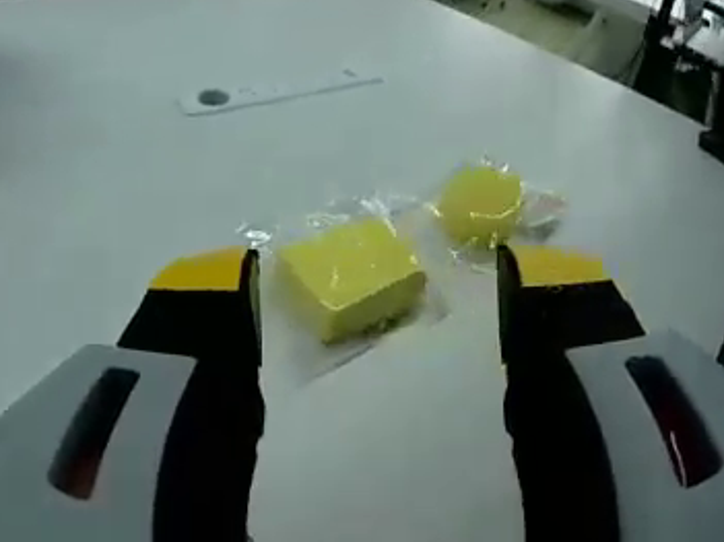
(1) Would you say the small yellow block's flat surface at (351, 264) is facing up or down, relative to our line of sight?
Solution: up
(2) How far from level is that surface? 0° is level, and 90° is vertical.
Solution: 1 degree
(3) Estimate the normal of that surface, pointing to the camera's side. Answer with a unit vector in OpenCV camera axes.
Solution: [0.12, -0.64, -0.76]
